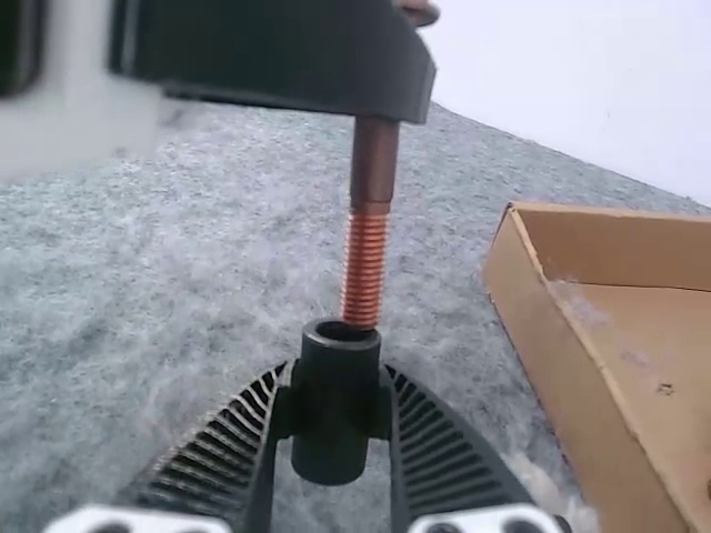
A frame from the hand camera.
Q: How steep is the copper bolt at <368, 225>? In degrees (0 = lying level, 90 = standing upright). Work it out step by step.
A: Ends: upper <378, 119>; lower <359, 328>
Axis, lower to upper (right, down, forward): [0.08, -0.93, -0.36]
Up: [0.12, -0.80, -0.59]
Result: 74 degrees
